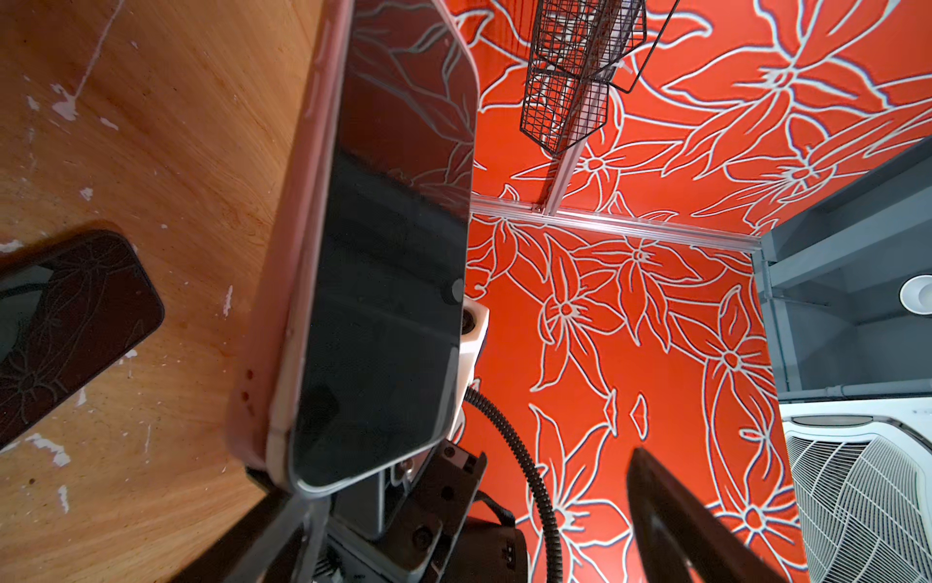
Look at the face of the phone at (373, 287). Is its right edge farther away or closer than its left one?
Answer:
farther away
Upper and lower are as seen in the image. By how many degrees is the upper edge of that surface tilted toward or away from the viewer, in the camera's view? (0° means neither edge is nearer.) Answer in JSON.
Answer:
{"direction": "toward", "degrees": 4}
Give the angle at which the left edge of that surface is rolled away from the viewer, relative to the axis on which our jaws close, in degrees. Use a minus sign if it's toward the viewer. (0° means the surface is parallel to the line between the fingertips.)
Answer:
-58
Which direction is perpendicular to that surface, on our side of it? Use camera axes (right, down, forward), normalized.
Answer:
[0.85, 0.05, -0.53]
